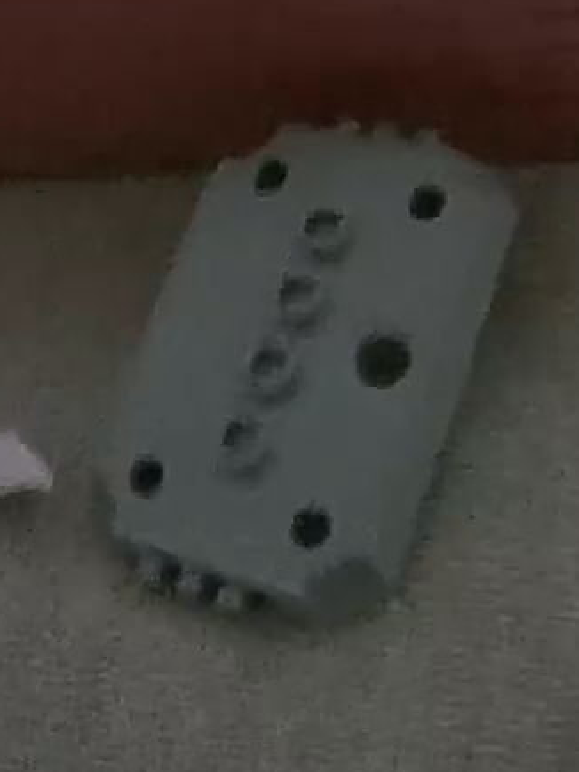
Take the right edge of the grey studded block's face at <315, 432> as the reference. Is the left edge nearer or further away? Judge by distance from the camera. Further away.
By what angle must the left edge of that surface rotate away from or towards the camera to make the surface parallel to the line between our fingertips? Turn it towards the camera by 17 deg.
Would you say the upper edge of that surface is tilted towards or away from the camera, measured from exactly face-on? Away from the camera.
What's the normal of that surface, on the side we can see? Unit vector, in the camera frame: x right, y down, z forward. (-0.30, -0.37, -0.88)
